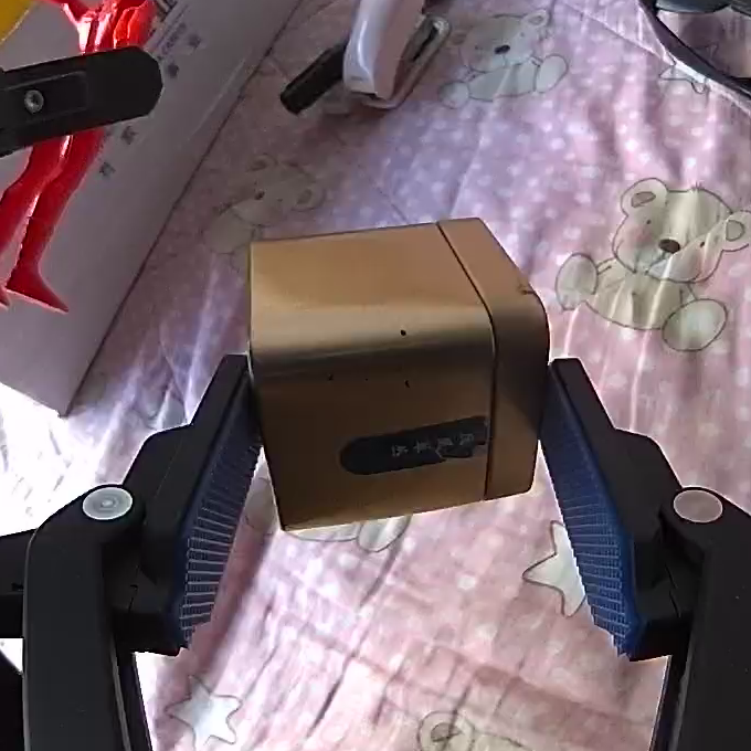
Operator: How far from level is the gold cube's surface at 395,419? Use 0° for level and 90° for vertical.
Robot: 64 degrees
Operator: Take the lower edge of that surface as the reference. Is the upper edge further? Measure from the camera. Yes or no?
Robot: no
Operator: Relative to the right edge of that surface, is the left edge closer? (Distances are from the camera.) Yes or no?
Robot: yes
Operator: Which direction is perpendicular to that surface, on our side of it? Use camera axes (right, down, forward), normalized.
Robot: (0.12, 0.55, -0.83)
